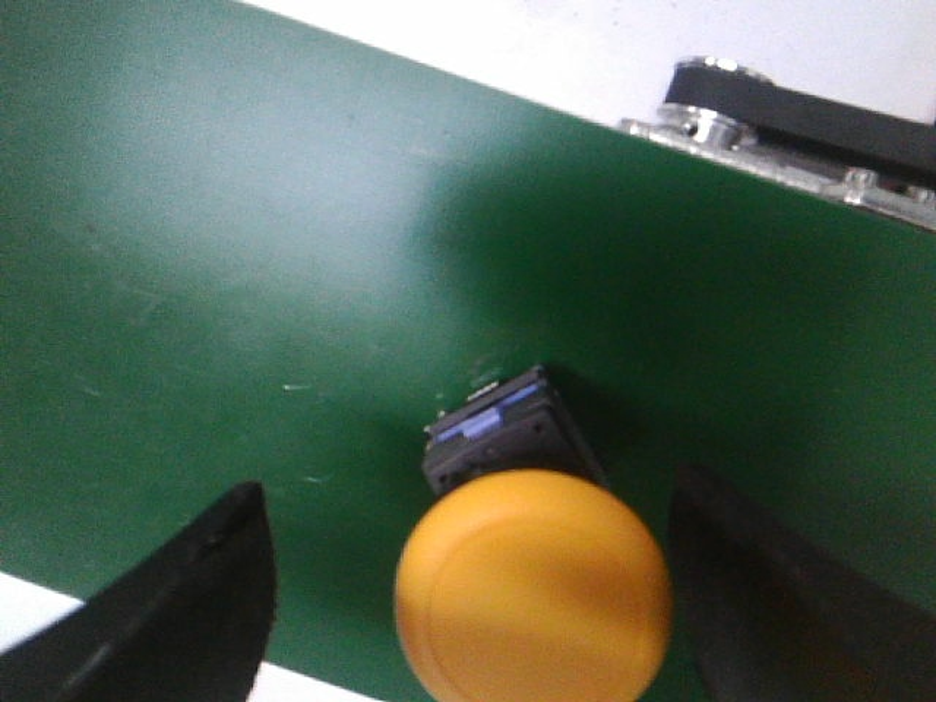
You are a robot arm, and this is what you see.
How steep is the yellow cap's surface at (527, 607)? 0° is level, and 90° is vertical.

6°.

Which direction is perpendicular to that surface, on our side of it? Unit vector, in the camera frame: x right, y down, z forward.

x=-0.08, y=0.07, z=-0.99

